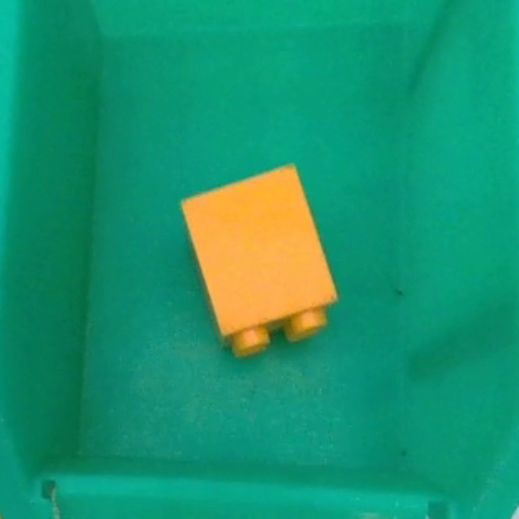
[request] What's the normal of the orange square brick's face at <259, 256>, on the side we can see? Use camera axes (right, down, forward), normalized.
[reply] (0.06, -0.30, -0.95)
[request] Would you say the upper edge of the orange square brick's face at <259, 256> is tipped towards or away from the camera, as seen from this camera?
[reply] Away.
